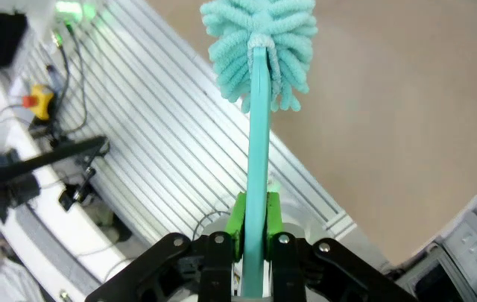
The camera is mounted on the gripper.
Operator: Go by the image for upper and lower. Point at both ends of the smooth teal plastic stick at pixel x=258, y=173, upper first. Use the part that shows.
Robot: x=261, y=48 and x=251, y=297
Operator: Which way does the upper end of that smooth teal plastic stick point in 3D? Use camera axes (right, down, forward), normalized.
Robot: (0.05, -1.00, 0.07)
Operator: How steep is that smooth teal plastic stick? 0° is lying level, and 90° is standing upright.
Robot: 21°
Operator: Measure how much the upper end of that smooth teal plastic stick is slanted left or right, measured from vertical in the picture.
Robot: 2° right
